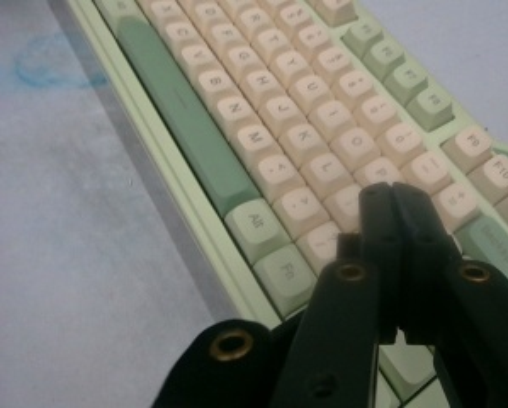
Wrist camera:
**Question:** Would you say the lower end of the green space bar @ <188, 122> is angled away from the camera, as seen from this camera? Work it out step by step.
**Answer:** Ends: lower <238, 208>; upper <128, 17>
Axis, upper to lower (right, down, forward): x=0.44, y=0.77, z=-0.47
Result: no

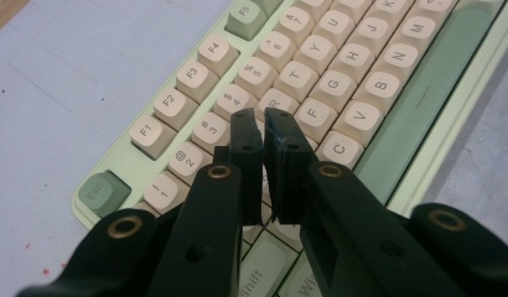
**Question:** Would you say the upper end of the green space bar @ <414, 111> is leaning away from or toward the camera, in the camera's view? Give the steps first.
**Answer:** Ends: upper <482, 6>; lower <363, 192>
Axis, lower to upper (right, down, forward): x=0.59, y=-0.79, z=0.18
Result: away

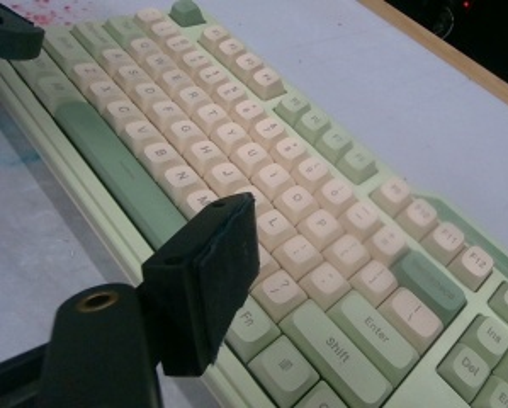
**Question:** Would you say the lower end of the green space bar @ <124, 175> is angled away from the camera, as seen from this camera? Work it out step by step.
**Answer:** Ends: lower <173, 237>; upper <66, 103>
Axis, upper to lower (right, down, forward): x=0.59, y=0.65, z=-0.48
Result: no

